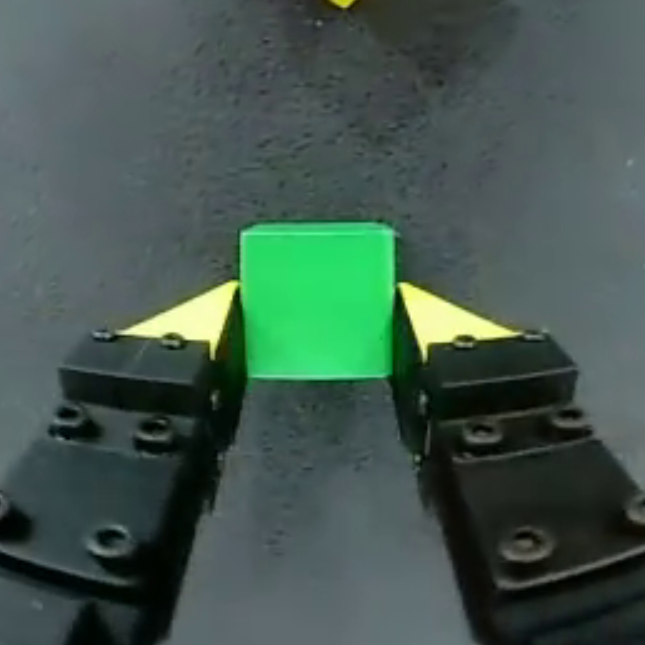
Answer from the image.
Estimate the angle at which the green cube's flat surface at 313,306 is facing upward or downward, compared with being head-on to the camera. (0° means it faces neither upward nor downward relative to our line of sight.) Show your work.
Normal (right, down, forward): (-0.03, 0.25, -0.97)
Result: 13 deg downward.
